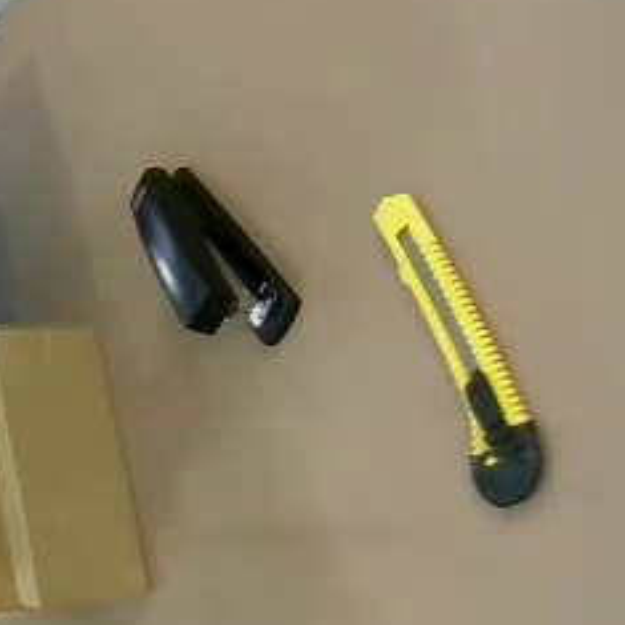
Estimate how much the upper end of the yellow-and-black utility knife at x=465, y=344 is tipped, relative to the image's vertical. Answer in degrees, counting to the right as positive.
-24
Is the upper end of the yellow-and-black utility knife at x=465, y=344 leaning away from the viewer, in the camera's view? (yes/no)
yes
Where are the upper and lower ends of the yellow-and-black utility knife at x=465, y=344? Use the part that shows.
x=392, y=194 and x=526, y=499
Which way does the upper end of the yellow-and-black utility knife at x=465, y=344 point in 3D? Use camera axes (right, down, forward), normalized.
(-0.38, -0.85, 0.36)
